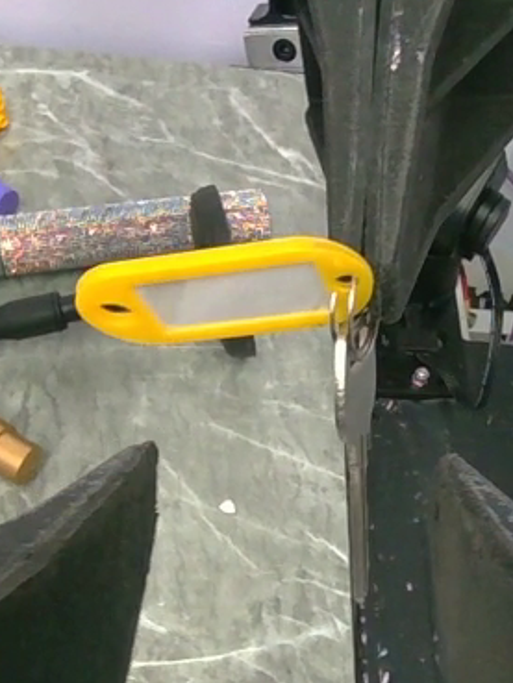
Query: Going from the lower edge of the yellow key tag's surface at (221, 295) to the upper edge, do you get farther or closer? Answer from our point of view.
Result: closer
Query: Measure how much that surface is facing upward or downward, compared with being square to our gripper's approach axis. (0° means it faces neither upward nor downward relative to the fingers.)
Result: 1° downward
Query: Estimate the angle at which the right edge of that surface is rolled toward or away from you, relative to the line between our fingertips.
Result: 3° toward me
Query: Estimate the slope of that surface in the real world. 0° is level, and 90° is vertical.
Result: 86°
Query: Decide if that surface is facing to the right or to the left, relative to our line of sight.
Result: to the left
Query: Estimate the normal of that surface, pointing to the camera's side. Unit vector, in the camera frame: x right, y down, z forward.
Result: (-0.11, 0.76, -0.64)
